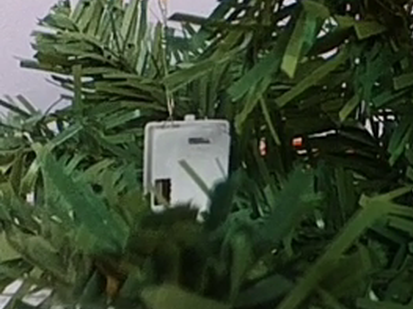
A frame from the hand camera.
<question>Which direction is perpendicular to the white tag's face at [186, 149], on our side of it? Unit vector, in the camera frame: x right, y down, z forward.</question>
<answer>[-0.10, -0.10, -0.99]</answer>
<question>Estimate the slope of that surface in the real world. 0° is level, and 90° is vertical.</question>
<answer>53°</answer>
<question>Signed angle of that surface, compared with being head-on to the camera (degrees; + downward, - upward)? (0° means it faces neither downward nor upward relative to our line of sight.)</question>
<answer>-7</answer>
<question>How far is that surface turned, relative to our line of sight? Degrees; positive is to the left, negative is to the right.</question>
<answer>8</answer>
